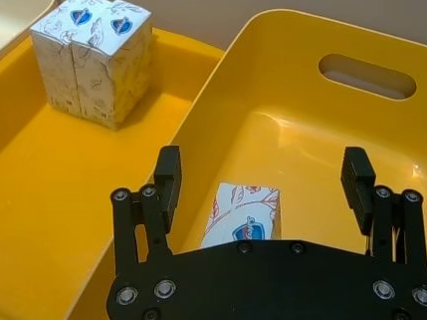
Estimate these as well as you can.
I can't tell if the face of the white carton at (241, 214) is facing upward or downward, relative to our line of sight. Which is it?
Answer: Up
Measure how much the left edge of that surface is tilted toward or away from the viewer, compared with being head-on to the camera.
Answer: 0 degrees
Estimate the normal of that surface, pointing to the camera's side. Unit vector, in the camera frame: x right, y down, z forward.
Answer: [-0.05, -0.57, -0.82]
